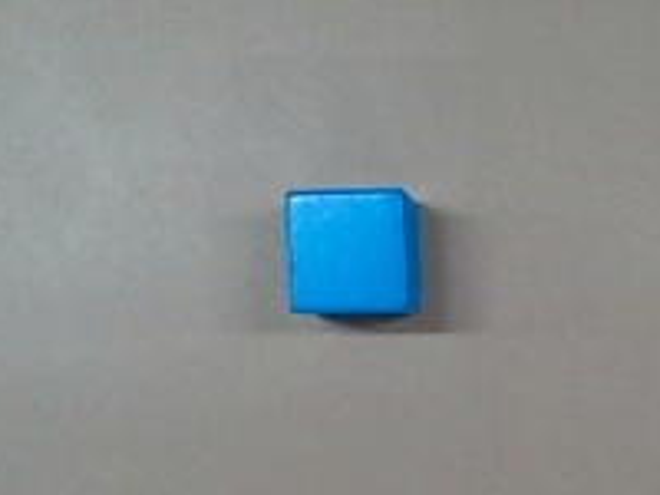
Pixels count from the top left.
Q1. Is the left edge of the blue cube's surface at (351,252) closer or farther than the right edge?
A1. farther

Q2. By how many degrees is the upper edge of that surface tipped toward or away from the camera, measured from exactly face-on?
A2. 2° away

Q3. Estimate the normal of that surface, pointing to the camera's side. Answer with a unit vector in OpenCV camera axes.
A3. x=-0.17, y=-0.03, z=-0.99

